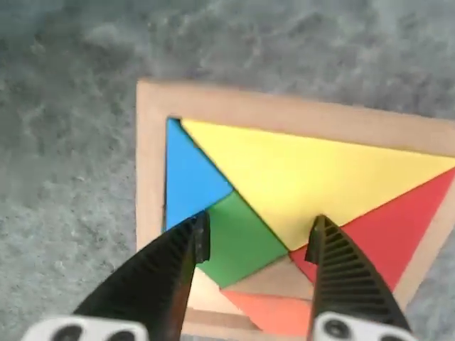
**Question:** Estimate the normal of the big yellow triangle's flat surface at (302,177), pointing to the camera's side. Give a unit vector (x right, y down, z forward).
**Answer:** (-0.03, 0.50, -0.87)

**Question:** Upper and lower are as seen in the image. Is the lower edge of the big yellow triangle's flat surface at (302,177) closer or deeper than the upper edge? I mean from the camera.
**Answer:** Deeper.

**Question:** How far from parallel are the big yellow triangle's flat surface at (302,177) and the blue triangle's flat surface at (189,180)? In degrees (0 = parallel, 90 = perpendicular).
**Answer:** 3 deg.

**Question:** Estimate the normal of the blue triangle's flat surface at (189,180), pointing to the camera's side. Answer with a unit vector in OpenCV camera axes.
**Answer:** (-0.08, 0.49, -0.87)

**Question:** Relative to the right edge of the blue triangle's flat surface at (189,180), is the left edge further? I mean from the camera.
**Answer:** Yes.

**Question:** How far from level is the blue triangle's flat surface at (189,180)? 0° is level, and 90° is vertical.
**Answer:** 5 deg.

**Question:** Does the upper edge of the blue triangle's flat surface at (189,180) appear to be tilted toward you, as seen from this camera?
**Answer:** Yes.

